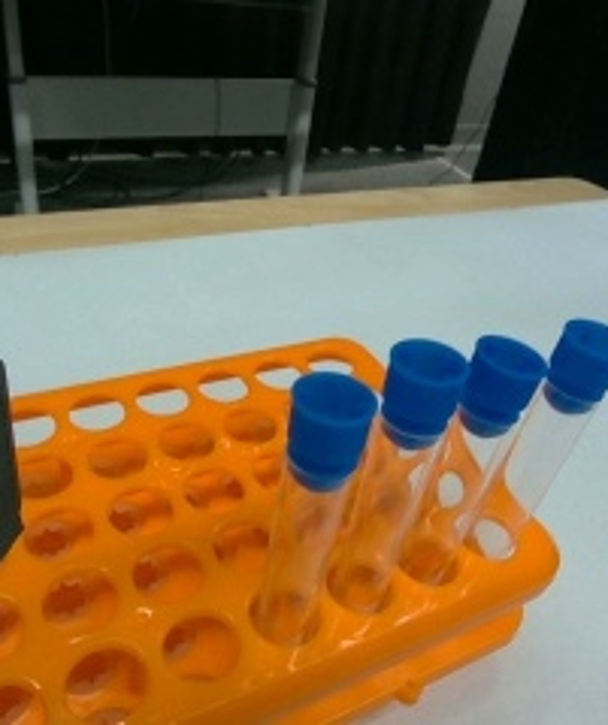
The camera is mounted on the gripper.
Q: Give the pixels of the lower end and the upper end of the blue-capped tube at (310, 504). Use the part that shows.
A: (278, 644) and (339, 374)
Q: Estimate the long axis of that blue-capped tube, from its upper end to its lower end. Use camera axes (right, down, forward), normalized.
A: x=-0.14, y=0.78, z=0.60
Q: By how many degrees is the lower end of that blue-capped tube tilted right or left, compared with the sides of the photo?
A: 13 deg left
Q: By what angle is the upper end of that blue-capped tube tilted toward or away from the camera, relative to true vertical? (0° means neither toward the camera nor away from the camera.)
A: 2 deg toward the camera
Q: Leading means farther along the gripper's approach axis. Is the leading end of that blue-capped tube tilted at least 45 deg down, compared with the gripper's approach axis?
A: yes
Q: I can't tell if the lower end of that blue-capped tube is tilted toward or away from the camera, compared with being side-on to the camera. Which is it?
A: away from the camera
